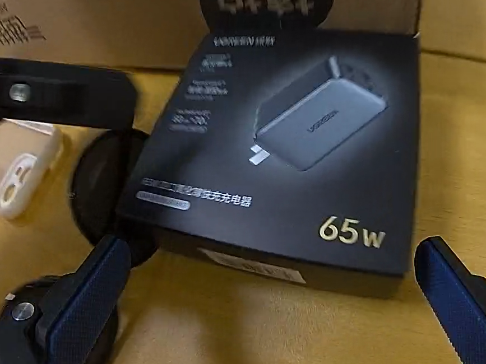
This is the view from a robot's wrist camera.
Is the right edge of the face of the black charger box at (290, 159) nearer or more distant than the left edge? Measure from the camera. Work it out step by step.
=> Normal (right, down, forward): x=-0.27, y=-0.42, z=-0.86
Result: nearer
